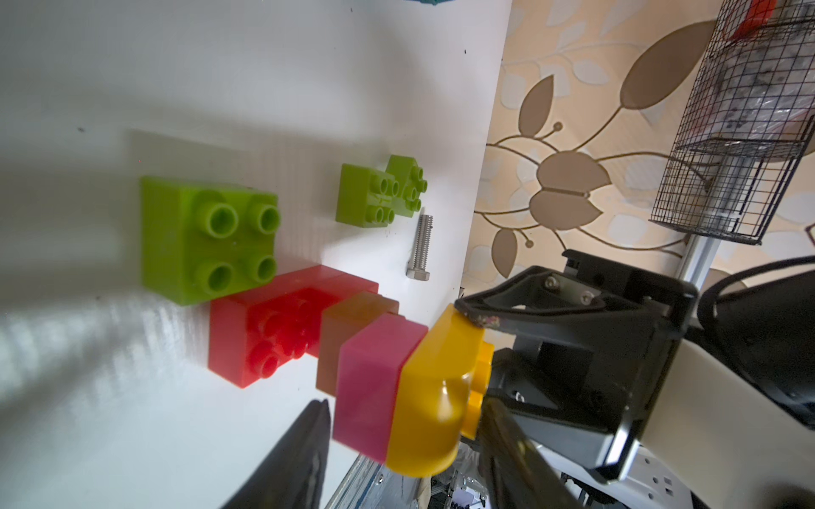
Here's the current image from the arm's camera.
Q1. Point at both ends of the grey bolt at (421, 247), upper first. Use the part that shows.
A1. (426, 214) and (416, 280)

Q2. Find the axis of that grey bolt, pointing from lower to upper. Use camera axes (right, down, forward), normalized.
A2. (0.16, -0.99, 0.01)

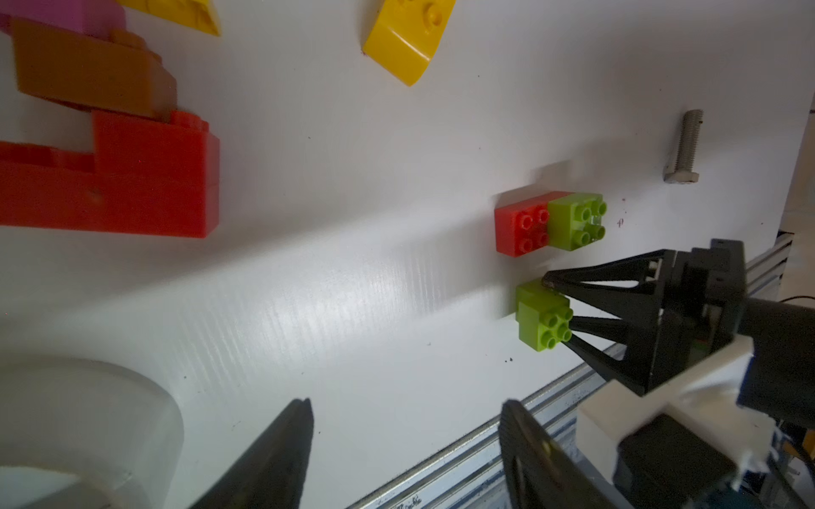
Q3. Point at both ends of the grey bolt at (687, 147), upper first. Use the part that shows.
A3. (694, 109) and (680, 183)

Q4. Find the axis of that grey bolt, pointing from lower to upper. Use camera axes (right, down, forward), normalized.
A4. (0.07, -0.99, -0.14)

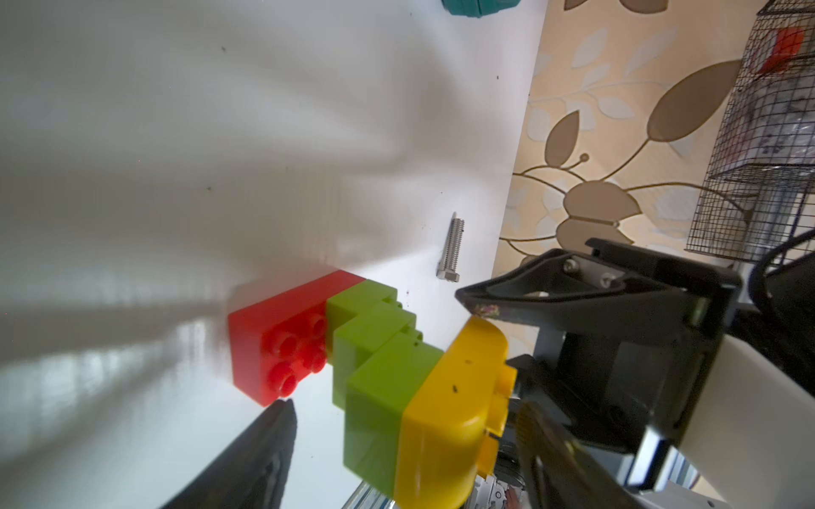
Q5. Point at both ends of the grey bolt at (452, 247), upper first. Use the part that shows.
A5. (459, 214) and (444, 280)

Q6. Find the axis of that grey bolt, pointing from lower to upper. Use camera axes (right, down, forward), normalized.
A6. (0.24, -0.97, 0.09)

